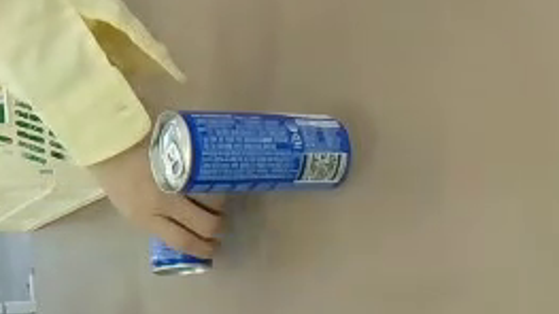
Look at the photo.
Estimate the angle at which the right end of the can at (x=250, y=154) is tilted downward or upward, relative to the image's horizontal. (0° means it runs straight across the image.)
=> 1 degree downward
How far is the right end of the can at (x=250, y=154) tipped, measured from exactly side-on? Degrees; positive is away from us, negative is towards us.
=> 28
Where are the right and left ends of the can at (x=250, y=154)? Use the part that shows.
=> (x=349, y=156) and (x=150, y=153)
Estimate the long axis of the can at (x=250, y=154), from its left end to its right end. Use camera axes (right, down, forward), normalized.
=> [0.87, 0.01, 0.49]
